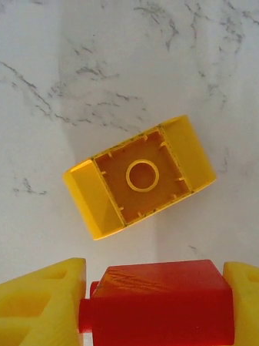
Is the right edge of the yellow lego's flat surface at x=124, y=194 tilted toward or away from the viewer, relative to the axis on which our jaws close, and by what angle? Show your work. Normal (right, down, forward): [-0.02, -0.09, -1.00]
Line between the fingertips: [1.00, 0.01, -0.10]
Result: Away by 4°
